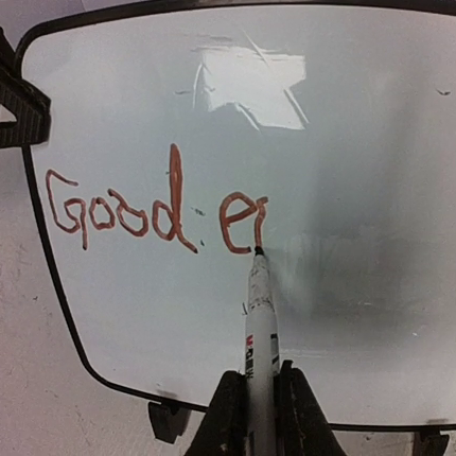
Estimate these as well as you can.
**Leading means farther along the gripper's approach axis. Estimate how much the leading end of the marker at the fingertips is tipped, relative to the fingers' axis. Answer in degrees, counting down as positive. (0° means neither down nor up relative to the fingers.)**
3

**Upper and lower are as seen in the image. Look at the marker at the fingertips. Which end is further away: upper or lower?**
Upper

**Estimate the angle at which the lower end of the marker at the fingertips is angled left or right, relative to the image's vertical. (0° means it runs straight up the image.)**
Right by 1 degree

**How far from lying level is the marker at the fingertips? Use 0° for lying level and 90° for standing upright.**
29 degrees

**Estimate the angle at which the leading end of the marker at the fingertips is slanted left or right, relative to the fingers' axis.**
Left by 1 degree

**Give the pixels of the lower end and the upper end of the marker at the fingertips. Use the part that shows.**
(263,455) and (259,247)

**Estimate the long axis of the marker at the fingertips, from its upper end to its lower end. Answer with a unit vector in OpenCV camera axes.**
x=-0.07, y=0.45, z=-0.89

